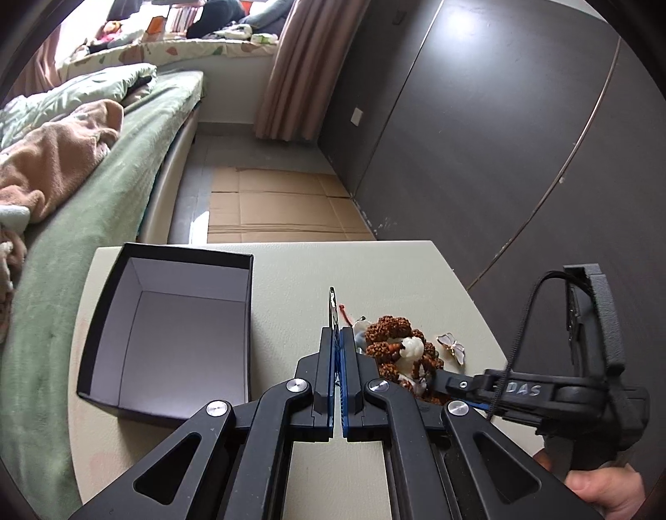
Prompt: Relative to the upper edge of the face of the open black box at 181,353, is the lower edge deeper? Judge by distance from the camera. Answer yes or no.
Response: no

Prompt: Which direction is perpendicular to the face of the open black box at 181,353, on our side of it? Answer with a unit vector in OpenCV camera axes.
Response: (0.31, -0.68, -0.66)

